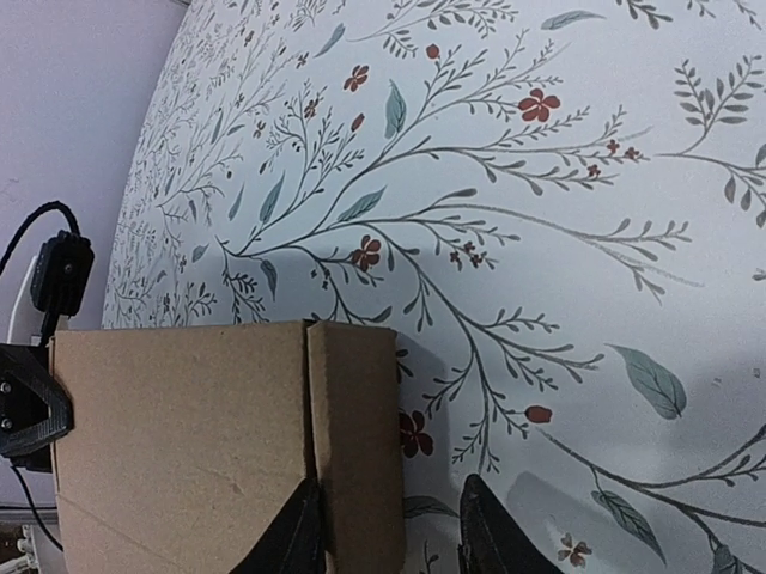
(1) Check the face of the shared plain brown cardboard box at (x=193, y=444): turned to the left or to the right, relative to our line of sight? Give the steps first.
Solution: Normal (right, down, forward): [-0.39, -0.16, -0.91]
Result: to the left
